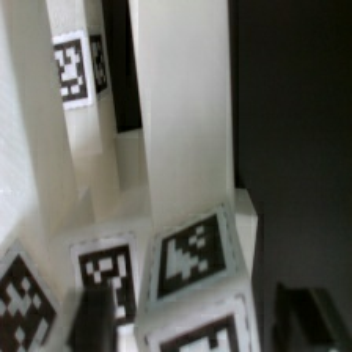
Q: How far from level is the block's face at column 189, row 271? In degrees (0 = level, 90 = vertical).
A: 87 degrees.
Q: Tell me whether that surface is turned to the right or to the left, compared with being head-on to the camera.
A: To the left.
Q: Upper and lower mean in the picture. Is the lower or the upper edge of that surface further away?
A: The upper edge.
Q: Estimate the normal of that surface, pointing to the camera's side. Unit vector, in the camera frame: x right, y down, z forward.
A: (-0.29, -0.90, -0.34)
